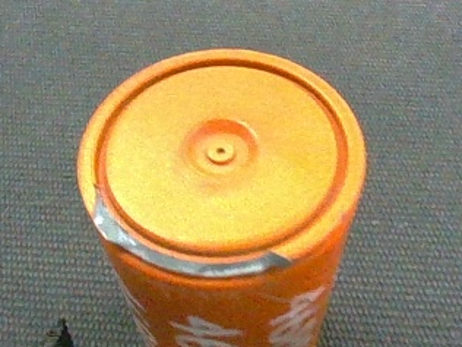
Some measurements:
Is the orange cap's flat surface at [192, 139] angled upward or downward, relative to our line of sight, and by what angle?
41 degrees up

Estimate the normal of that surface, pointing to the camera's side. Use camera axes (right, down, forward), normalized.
[0.03, -0.61, -0.80]

